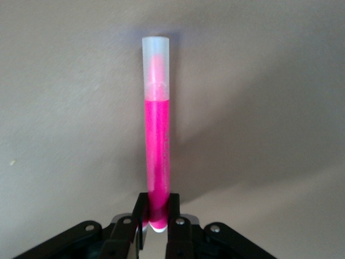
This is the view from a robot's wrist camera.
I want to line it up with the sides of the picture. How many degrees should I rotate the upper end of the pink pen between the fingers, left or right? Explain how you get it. Ends: upper 155,36; lower 160,231
Result: turn it 1° right
